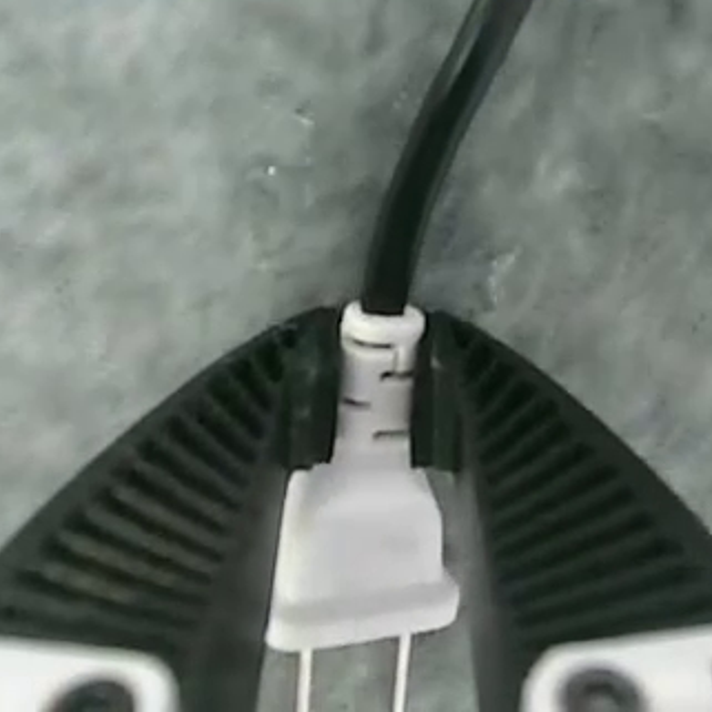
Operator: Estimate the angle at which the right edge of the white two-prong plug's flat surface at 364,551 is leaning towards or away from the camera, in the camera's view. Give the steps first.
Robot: Normal (right, down, forward): [0.14, 0.34, -0.93]
Result: away by 10°
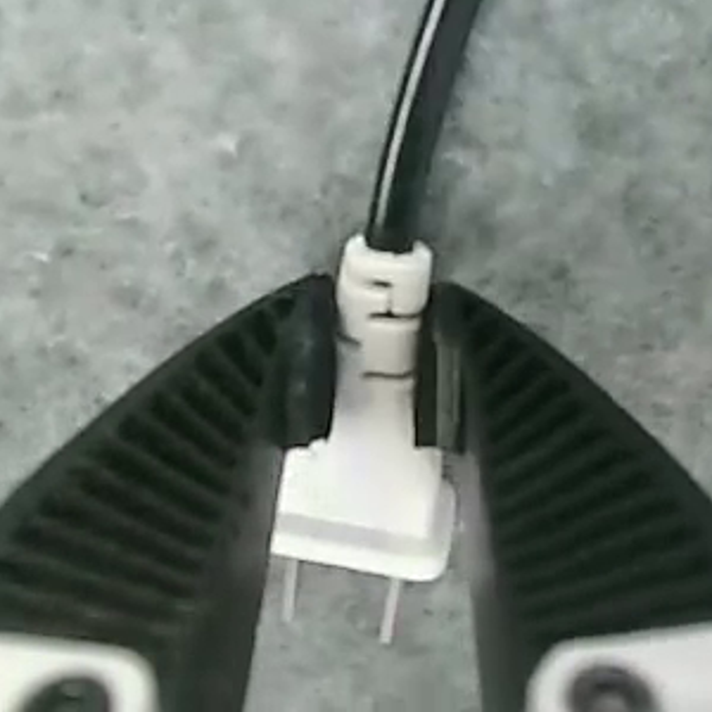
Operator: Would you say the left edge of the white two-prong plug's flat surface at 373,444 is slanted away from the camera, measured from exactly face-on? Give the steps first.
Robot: Normal (right, down, forward): [-0.13, 0.57, -0.81]
Result: yes
